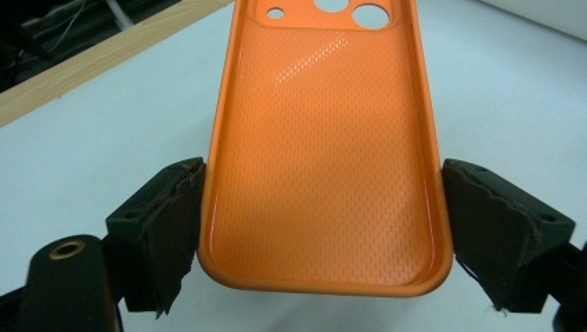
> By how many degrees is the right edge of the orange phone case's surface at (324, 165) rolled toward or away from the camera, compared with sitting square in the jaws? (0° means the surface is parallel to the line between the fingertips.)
1 degree toward
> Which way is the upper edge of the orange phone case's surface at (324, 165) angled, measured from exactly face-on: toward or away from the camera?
away
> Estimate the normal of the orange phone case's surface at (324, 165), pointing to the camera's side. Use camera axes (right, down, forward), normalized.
[-0.02, -0.39, -0.92]
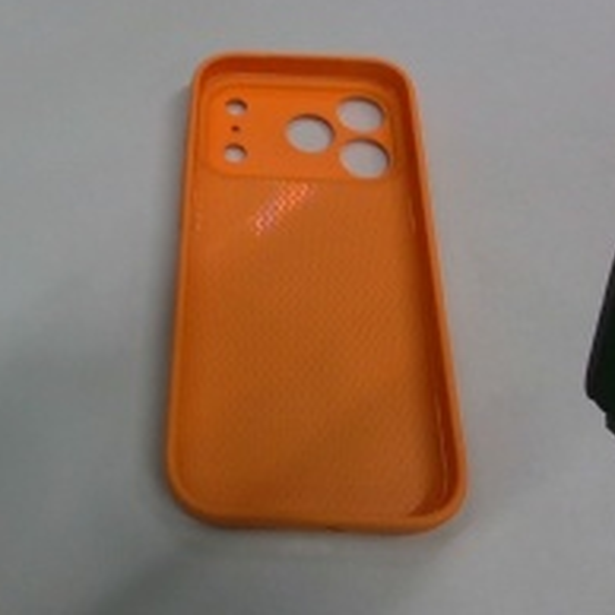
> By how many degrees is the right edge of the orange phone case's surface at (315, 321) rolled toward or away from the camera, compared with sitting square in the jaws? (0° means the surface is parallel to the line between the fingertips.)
1 degree away
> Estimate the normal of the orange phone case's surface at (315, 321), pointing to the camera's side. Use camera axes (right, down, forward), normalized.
[0.17, -0.43, -0.89]
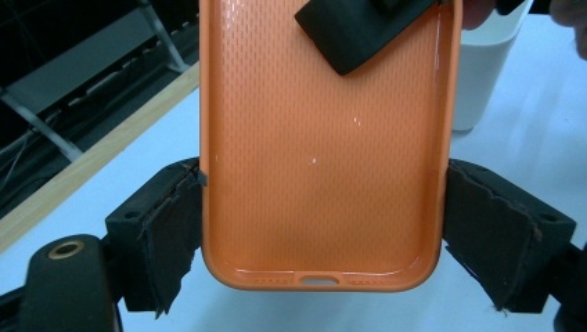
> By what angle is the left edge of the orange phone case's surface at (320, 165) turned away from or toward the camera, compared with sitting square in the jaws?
1 degree away
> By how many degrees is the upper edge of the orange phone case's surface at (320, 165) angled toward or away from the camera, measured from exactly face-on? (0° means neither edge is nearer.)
6 degrees toward
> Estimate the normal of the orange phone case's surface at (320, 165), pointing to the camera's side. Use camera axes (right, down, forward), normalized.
[-0.02, 0.10, -0.99]
